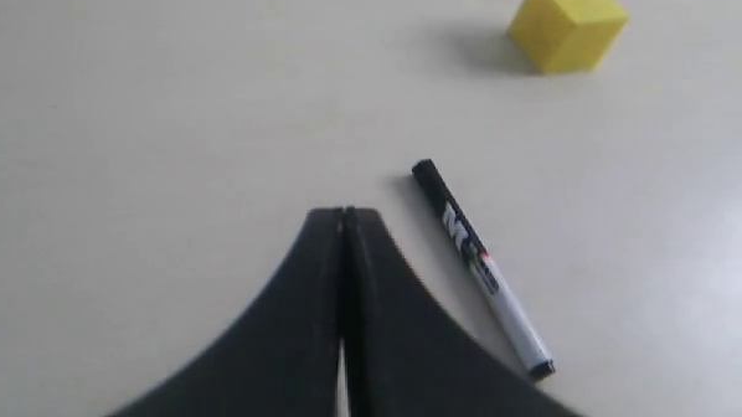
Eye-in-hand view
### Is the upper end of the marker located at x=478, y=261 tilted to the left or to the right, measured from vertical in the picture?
left

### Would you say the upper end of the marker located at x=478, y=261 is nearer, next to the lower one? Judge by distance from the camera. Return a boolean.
false

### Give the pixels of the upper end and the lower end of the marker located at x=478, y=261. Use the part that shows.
x=419, y=161 and x=546, y=375

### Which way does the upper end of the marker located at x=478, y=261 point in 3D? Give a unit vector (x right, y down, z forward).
(-0.40, -0.80, 0.44)

